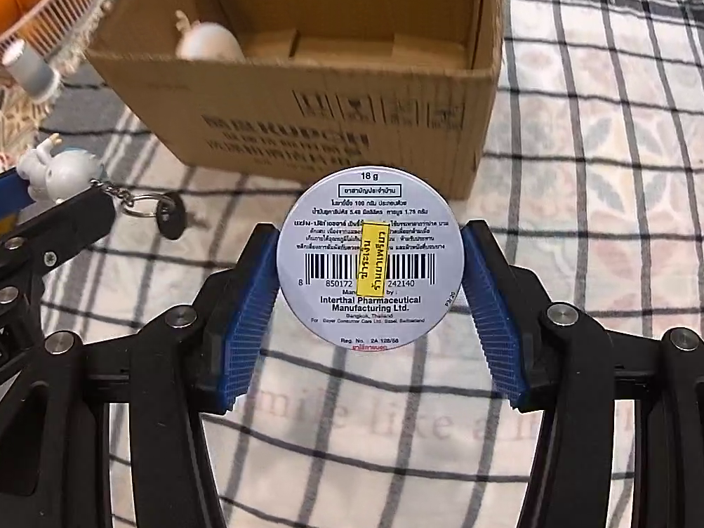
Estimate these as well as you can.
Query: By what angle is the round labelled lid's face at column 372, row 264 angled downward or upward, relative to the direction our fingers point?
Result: 27 degrees up
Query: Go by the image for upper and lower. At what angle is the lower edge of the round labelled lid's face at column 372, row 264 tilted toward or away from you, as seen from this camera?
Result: 6 degrees away
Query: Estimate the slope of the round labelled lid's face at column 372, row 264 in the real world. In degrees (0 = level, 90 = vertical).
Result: 21 degrees
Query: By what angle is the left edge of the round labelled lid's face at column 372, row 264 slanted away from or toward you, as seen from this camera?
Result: 0 degrees
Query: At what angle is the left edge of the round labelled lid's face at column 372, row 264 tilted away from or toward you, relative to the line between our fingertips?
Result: 0 degrees
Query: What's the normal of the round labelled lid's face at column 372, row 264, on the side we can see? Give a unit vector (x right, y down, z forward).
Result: x=-0.04, y=0.11, z=-0.99
